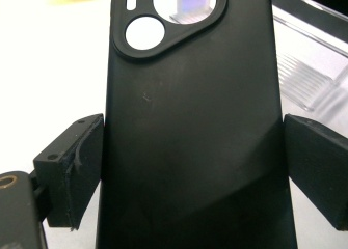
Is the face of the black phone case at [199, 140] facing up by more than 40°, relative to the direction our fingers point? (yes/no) No.
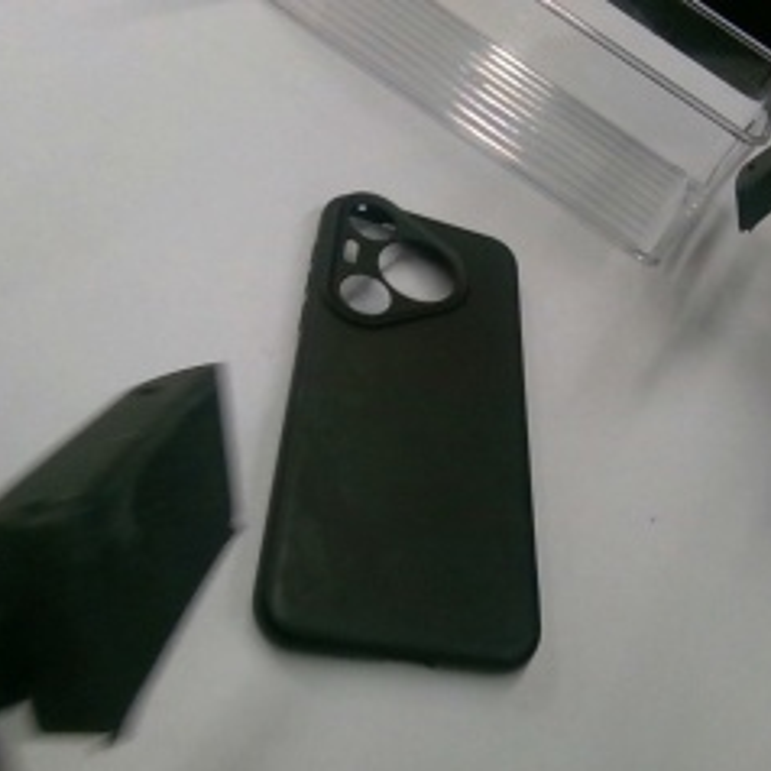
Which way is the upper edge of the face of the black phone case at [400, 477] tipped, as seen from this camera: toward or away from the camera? Away.
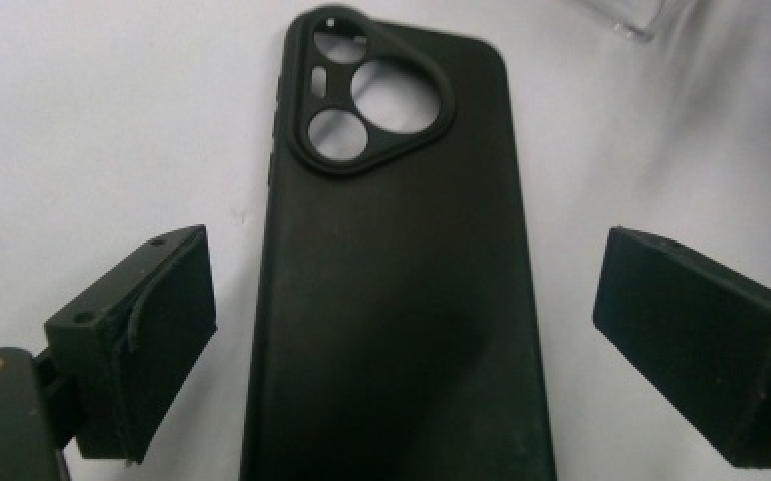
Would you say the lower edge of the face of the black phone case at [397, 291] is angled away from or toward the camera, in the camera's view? Toward.
